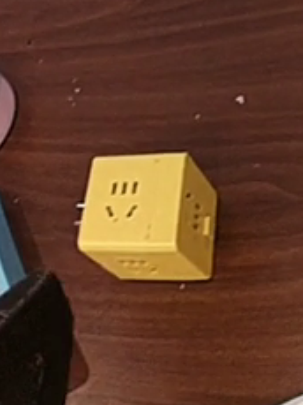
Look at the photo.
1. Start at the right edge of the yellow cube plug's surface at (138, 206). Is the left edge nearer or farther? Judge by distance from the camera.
farther
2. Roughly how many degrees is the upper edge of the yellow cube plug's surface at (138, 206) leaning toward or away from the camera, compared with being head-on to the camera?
away from the camera by 25 degrees
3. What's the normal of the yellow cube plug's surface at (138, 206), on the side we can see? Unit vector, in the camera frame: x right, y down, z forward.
x=-0.38, y=-0.39, z=-0.84
